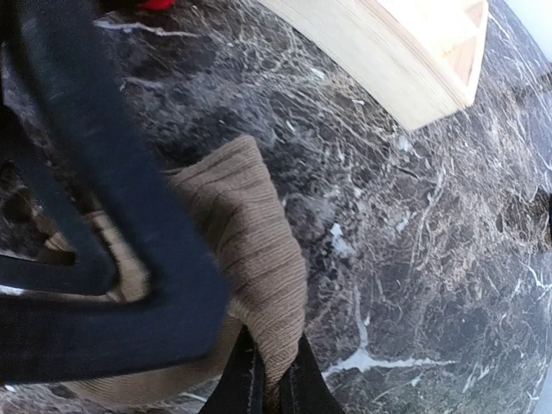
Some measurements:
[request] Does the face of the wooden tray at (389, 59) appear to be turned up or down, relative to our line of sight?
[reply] down
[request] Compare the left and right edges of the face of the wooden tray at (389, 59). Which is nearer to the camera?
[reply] right
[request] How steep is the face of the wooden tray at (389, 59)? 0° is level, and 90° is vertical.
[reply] 89 degrees
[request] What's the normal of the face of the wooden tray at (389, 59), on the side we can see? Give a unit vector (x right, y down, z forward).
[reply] [-0.55, 0.79, -0.28]
